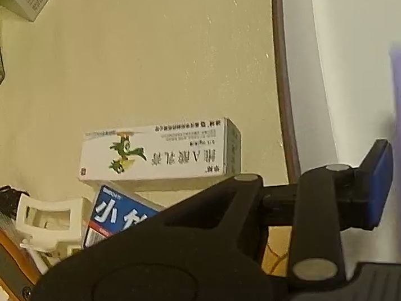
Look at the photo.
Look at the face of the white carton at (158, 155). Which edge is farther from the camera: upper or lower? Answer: upper
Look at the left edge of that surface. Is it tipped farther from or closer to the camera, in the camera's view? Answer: farther
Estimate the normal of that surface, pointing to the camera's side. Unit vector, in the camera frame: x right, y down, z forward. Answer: [-0.44, -0.34, -0.83]
